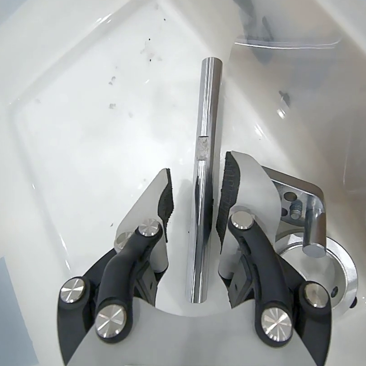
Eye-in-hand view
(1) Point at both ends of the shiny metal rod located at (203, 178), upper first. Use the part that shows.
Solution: (211, 57) and (193, 302)
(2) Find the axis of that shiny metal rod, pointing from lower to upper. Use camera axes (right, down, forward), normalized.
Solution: (0.07, -1.00, 0.02)
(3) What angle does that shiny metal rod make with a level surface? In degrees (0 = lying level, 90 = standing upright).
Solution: 0 degrees
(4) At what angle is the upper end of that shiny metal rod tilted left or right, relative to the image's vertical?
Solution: 4 degrees right
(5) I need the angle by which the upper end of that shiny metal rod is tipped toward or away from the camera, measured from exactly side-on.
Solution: 3 degrees away
